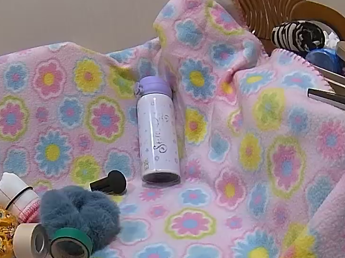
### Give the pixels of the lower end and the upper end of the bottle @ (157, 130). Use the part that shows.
(162, 184) and (150, 76)

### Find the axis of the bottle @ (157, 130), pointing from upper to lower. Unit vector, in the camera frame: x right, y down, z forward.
x=0.09, y=0.89, z=-0.45

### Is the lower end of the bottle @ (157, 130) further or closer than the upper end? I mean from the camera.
closer

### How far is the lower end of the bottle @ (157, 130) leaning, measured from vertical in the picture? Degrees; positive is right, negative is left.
7

